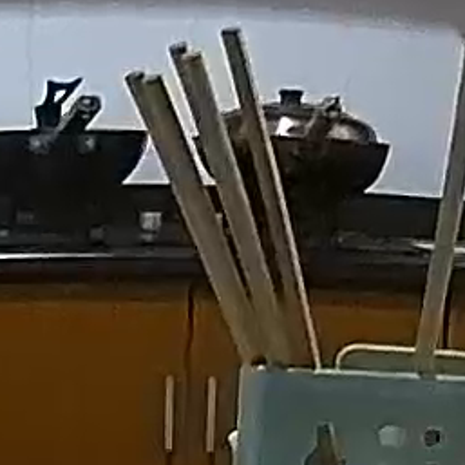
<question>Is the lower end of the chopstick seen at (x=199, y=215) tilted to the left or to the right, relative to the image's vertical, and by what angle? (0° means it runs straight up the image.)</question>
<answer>21 degrees to the right.</answer>
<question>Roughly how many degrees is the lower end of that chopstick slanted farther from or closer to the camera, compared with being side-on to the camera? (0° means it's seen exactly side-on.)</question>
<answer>19 degrees farther from the camera.</answer>
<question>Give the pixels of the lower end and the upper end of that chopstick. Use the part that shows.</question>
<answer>(x=254, y=362) and (x=140, y=69)</answer>
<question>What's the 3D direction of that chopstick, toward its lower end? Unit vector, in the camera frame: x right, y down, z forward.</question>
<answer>x=0.31, y=0.89, z=0.34</answer>
